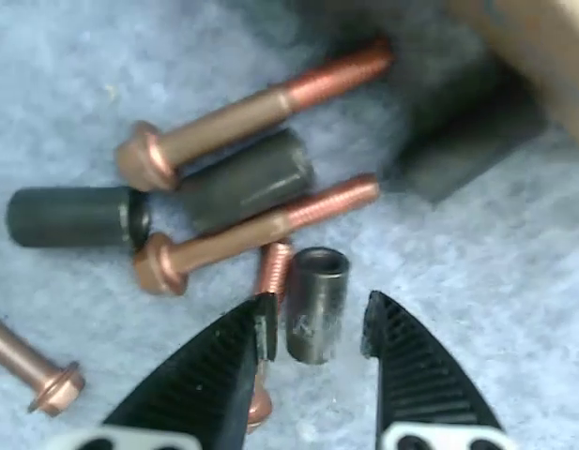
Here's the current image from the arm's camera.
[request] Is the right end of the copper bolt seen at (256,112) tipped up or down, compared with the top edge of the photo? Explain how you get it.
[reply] Ends: right (391,51); left (121,173)
Result: up
